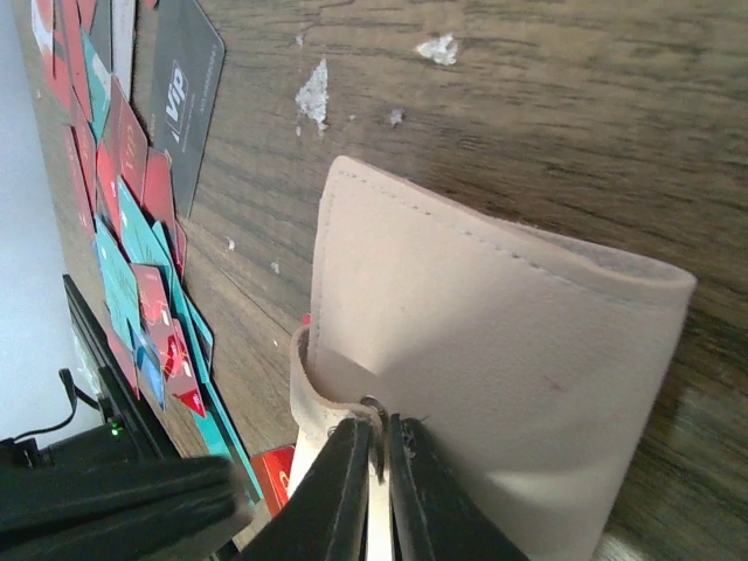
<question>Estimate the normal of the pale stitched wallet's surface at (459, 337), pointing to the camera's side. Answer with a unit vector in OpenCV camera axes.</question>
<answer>(-0.71, 0.19, -0.67)</answer>
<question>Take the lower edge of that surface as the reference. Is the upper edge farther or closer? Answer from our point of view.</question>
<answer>Closer</answer>
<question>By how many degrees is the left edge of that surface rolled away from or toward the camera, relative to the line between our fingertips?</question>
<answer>Away by 45°</answer>
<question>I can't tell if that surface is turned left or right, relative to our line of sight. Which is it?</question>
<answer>Left</answer>
